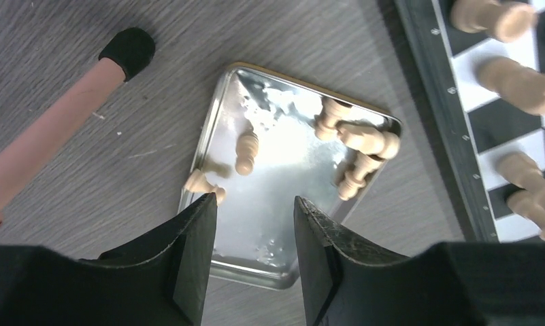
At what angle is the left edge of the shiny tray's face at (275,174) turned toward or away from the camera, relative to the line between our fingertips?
0 deg
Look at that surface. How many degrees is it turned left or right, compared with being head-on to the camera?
3 deg right
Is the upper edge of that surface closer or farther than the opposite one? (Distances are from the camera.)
closer
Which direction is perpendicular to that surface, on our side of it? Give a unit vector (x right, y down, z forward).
[0.04, 0.59, -0.80]
